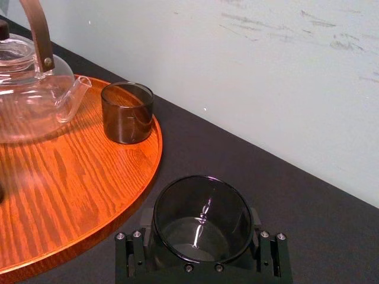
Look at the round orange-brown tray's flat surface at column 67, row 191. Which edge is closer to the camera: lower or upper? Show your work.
Normal (right, down, forward): (0.17, -0.77, -0.61)
Result: the lower edge
